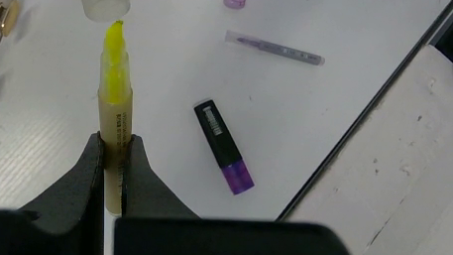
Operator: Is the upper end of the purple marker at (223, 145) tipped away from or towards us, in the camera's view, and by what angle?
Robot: 4° towards
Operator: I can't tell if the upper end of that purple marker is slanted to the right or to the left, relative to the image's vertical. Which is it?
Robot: Left
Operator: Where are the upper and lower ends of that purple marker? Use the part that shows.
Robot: (202, 102) and (244, 191)
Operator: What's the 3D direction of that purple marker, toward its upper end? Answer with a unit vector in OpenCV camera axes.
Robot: [-0.42, -0.91, -0.03]
